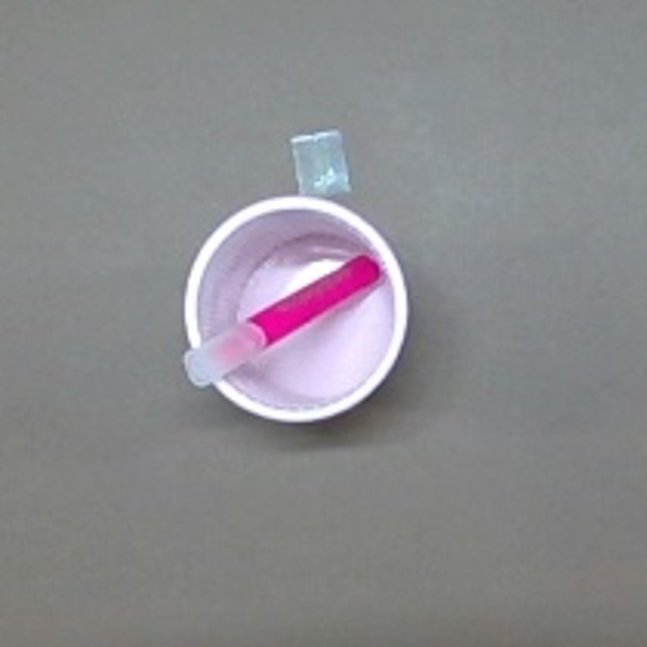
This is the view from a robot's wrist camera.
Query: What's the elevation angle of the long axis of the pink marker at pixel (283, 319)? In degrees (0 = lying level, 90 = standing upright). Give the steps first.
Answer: Ends: left (188, 375); right (378, 263)
Axis, right to left (right, down, forward): (-0.63, 0.38, -0.68)
Up: (-0.08, 0.00, -1.00)
Result: 47°
